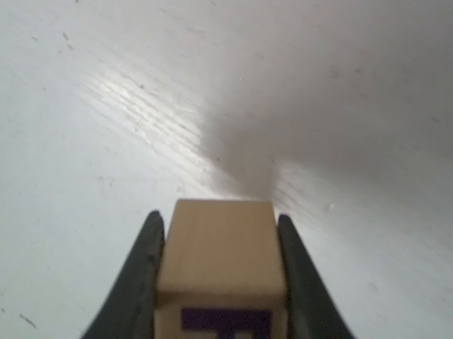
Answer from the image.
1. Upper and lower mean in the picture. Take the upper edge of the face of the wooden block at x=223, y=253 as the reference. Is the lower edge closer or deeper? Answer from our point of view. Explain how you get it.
Normal (right, down, forward): x=0.02, y=-0.80, z=-0.60
Result: Closer
